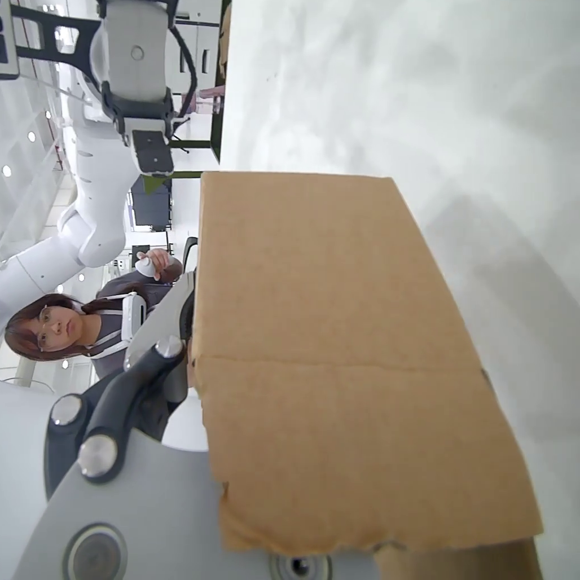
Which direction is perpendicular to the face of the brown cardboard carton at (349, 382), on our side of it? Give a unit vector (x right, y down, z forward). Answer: x=0.26, y=-0.53, z=-0.80
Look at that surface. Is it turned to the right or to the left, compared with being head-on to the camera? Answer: right
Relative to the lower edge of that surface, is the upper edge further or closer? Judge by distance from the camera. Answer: further
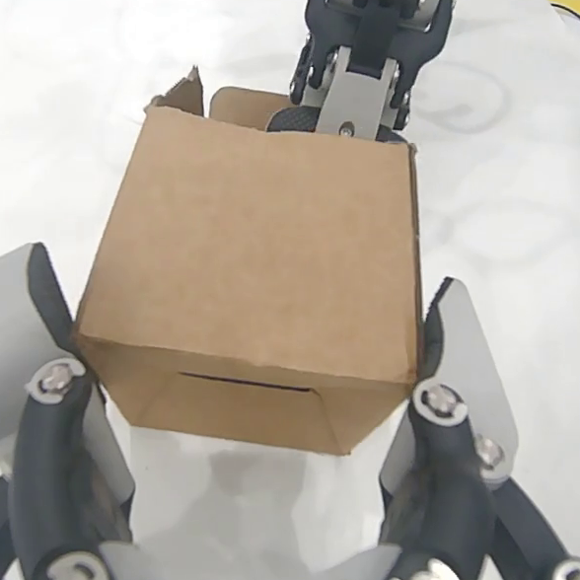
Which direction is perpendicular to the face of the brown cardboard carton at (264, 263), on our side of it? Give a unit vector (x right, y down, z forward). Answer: x=0.13, y=-0.44, z=-0.89
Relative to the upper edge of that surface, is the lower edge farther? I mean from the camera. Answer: no
